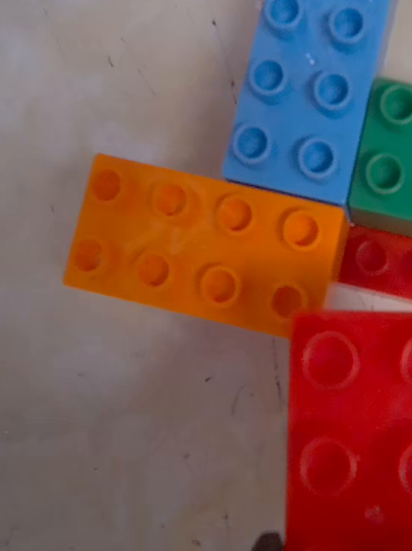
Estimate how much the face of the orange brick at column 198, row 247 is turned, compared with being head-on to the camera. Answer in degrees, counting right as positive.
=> -22
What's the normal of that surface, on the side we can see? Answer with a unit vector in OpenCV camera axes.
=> (-0.36, -0.07, -0.93)
